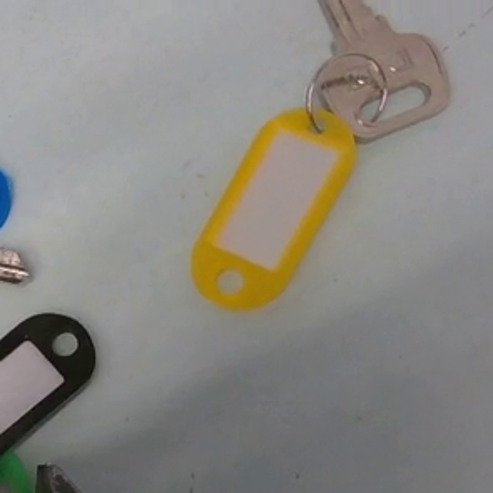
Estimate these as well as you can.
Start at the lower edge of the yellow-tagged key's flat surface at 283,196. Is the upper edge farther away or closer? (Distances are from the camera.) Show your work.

Normal (right, down, forward): (0.09, -0.31, -0.95)
Result: farther away

